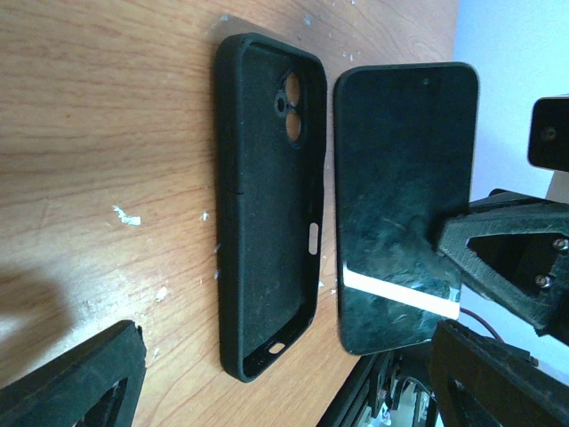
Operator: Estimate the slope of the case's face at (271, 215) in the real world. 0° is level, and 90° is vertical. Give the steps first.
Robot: Normal (right, down, forward): (0.85, 0.13, -0.51)
Up: (0.85, 0.14, -0.51)
Result: 0°
